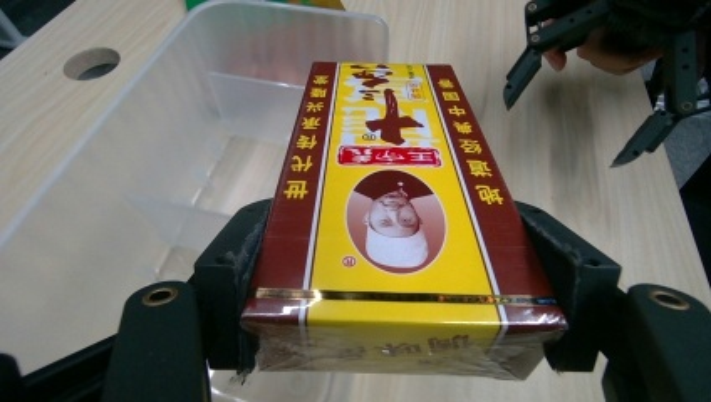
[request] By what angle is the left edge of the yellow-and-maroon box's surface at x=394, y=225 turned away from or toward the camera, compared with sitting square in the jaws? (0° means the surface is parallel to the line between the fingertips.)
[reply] 1 degree toward
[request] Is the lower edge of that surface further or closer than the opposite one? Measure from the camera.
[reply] closer
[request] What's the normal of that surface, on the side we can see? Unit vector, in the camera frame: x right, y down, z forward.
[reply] (0.02, -0.72, -0.70)
